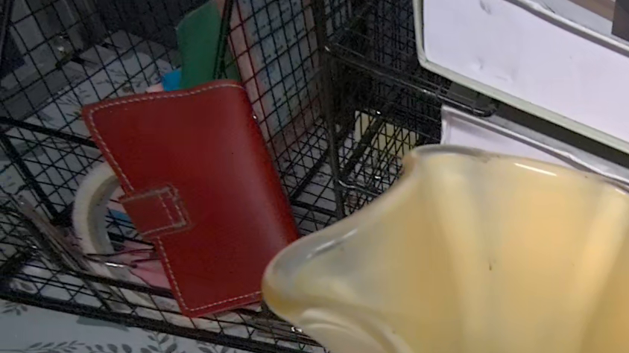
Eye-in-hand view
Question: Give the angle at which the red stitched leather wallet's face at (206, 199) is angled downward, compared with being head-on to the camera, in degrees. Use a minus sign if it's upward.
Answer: -3

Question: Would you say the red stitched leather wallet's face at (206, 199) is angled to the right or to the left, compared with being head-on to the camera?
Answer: Left

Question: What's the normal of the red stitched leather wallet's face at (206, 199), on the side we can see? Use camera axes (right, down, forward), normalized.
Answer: (-0.42, -0.10, -0.90)

